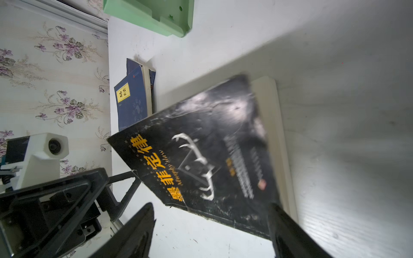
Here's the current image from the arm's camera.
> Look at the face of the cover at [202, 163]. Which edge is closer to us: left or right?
Right
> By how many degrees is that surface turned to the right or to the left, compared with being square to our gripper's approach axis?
28° left
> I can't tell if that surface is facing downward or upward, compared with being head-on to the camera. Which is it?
Down
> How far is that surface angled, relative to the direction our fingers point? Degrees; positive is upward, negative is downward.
-3
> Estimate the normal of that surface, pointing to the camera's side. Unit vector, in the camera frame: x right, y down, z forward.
x=-0.47, y=0.45, z=-0.76
